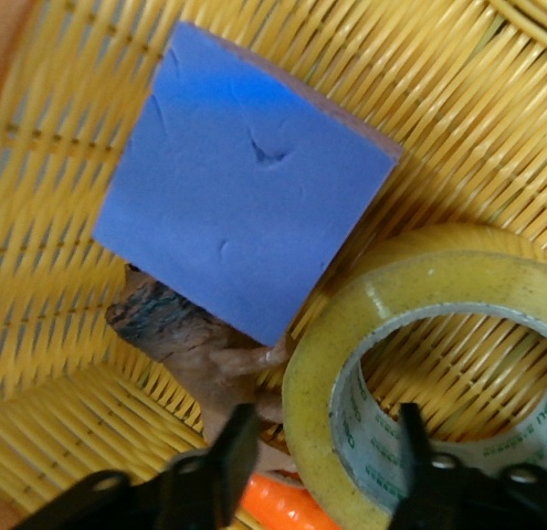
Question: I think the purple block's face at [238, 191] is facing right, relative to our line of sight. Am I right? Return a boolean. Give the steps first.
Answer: Normal (right, down, forward): (-0.32, 0.25, -0.91)
Result: false

